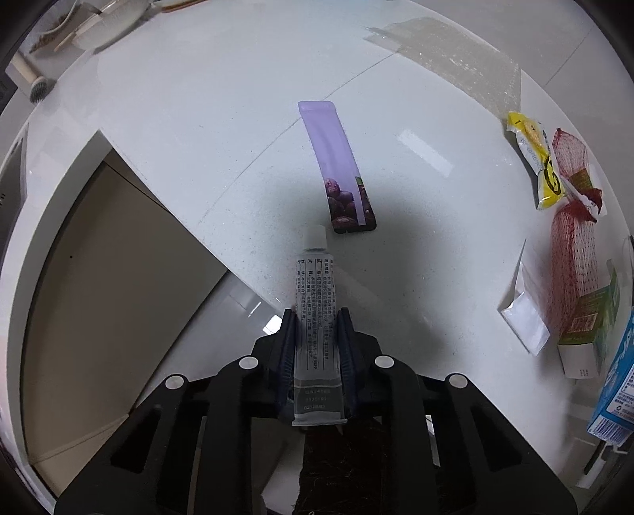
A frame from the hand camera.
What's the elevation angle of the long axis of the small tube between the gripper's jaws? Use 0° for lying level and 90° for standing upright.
7°
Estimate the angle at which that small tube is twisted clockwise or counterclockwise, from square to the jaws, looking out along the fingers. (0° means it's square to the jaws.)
1° CCW
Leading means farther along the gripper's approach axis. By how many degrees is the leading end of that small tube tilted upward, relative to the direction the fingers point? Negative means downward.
57
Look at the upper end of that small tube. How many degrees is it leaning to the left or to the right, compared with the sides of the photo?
0°
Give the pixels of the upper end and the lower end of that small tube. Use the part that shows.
(x=315, y=225) and (x=316, y=425)
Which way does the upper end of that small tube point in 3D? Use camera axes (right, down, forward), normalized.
[-0.01, -0.95, 0.31]
